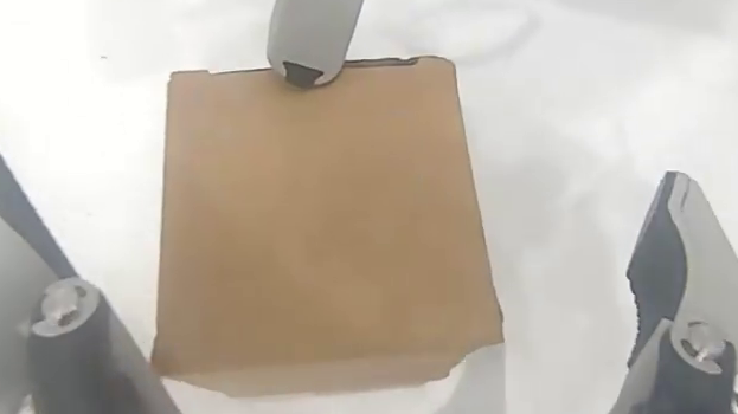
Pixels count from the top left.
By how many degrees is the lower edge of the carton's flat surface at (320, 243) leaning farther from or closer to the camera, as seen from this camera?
16° closer
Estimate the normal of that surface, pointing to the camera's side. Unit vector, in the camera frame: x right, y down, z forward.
x=0.02, y=-0.34, z=-0.94
